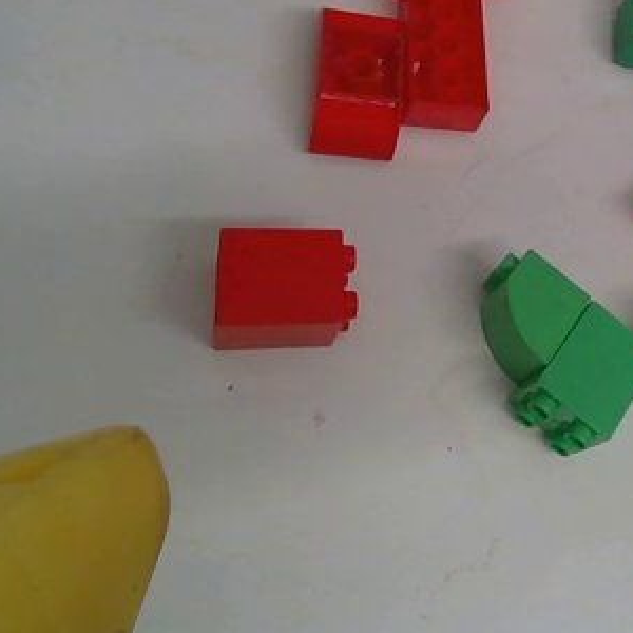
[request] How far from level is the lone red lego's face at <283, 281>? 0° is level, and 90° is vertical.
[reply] 2 degrees
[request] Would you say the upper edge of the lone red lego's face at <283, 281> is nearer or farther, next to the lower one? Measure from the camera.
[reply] farther
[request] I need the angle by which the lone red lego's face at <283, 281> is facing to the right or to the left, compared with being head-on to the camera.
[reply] 5 degrees to the right
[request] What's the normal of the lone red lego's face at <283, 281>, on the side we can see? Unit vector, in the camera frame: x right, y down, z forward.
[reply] (0.12, -0.22, -0.97)
